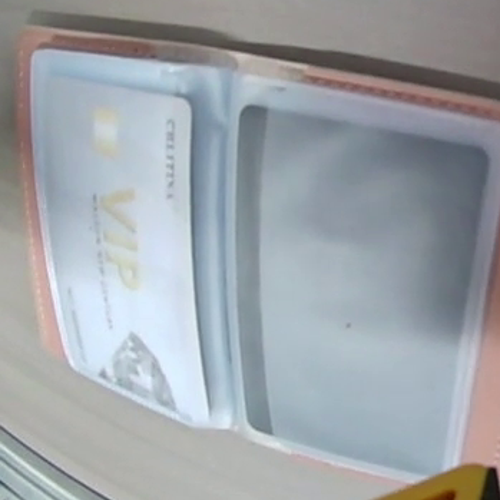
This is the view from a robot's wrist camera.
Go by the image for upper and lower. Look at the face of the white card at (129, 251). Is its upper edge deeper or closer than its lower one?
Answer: closer
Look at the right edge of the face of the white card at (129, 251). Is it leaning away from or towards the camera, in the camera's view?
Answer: towards
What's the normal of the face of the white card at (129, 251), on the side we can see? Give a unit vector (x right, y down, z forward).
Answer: [-0.50, 0.36, -0.79]
